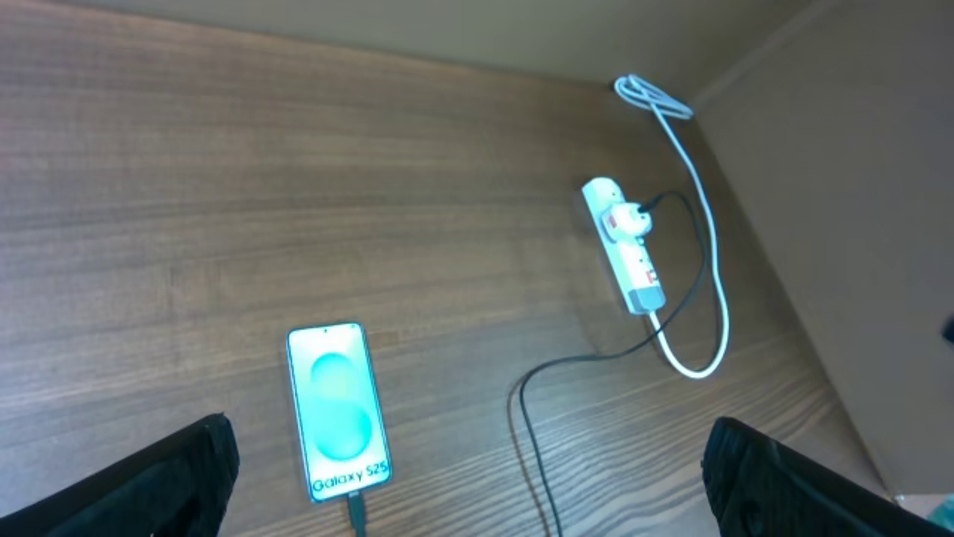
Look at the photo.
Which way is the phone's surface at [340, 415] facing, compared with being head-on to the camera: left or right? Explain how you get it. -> Normal (right, down, forward): [0.45, -0.39, -0.80]
Result: Right
